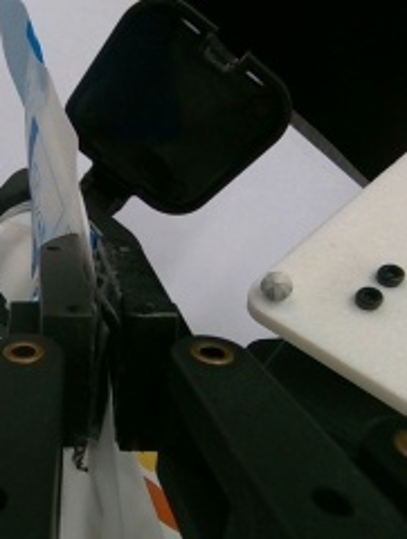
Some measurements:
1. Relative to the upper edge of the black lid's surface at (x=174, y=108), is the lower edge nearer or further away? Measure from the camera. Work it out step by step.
Normal (right, down, forward): (-0.18, 0.57, -0.80)
Result: further away
